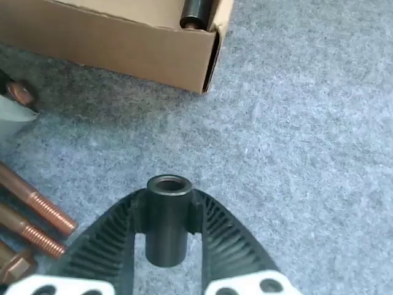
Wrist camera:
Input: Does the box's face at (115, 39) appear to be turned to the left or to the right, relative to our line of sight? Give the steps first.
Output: Normal (right, down, forward): x=-0.23, y=0.95, z=-0.24
Result: left
